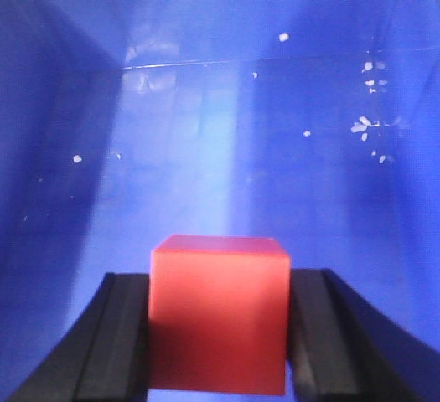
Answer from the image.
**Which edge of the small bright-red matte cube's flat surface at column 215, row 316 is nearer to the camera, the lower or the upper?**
Upper

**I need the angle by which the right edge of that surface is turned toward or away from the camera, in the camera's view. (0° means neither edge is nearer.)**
0°

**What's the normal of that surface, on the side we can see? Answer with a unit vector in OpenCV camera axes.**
(0.01, 0.12, -0.99)

